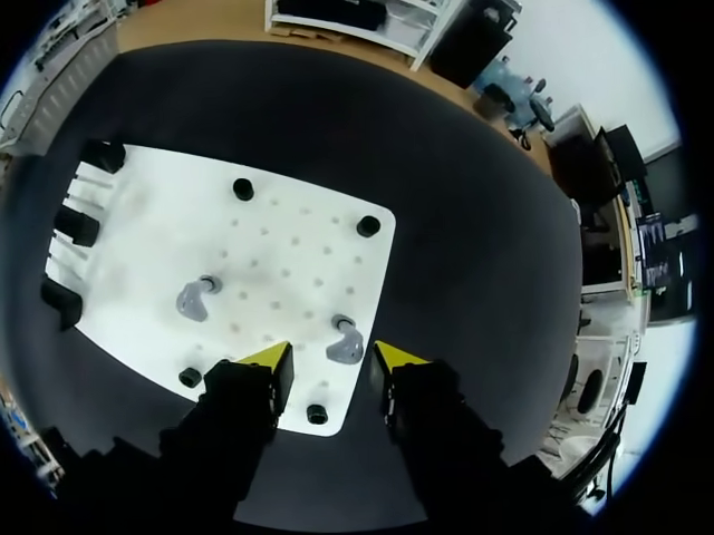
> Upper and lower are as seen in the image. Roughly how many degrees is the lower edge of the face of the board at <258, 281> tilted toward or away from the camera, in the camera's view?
Toward the camera by 3 degrees.
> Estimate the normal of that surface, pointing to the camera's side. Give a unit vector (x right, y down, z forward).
(0.28, -0.11, -0.95)
